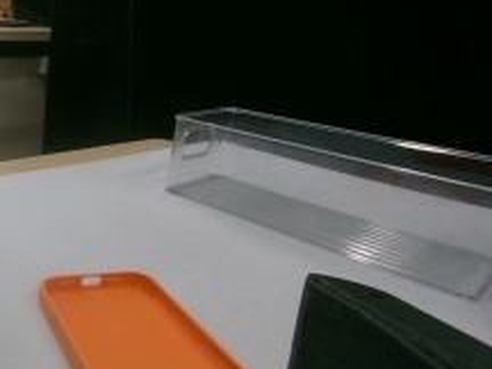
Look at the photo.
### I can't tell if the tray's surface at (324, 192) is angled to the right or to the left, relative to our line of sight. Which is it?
to the left

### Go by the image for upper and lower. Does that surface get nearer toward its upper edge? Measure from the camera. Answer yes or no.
yes

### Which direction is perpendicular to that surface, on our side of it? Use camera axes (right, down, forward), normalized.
x=-0.46, y=0.19, z=-0.87

